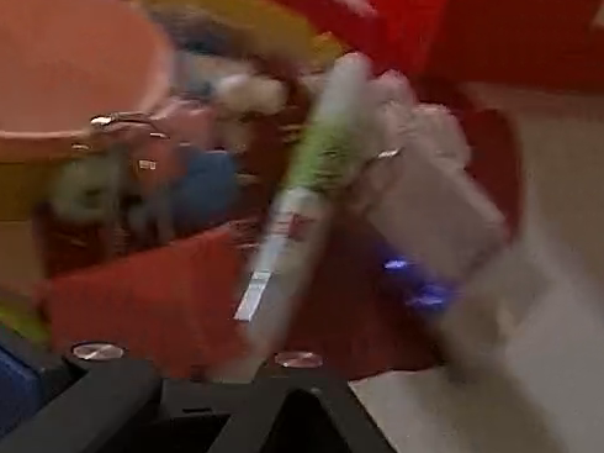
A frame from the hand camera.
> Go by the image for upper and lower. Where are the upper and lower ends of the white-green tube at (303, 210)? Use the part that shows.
(353, 52) and (240, 362)
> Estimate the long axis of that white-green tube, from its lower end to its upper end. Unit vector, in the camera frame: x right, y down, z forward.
[0.27, -0.68, 0.68]
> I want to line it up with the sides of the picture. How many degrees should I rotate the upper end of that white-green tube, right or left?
Turn it left by 20 degrees.
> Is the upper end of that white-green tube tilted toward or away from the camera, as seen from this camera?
Away.
